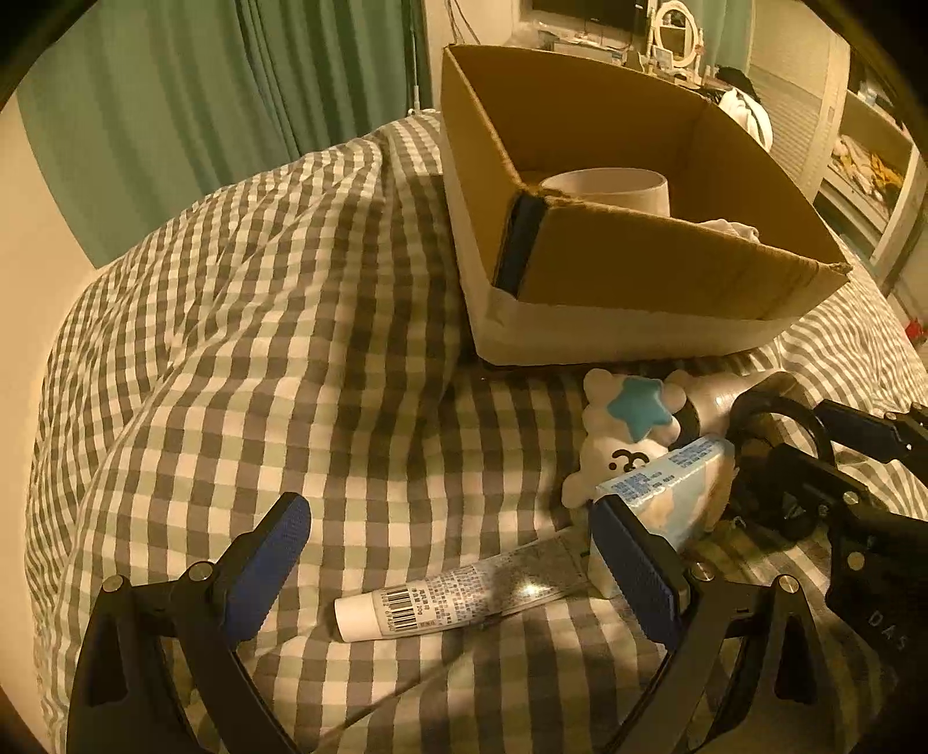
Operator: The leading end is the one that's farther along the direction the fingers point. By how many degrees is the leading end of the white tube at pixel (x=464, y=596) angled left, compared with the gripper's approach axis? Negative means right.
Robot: -72
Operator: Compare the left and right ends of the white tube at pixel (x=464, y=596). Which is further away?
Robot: The right end
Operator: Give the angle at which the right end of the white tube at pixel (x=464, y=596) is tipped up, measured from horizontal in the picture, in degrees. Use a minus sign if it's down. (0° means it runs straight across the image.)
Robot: 17
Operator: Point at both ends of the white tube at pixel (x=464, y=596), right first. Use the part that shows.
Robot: (x=586, y=550) and (x=338, y=626)
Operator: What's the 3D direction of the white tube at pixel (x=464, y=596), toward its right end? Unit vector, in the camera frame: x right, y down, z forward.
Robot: [0.93, -0.14, 0.34]
